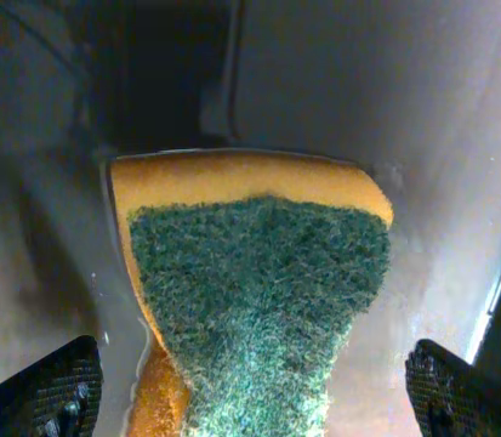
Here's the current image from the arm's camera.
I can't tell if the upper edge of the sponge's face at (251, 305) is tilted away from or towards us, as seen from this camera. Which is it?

Towards us

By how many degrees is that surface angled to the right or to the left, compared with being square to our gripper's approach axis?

10 degrees to the right

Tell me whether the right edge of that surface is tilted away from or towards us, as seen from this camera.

Away from us

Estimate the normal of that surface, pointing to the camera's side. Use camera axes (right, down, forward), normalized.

(0.15, 0.31, -0.94)

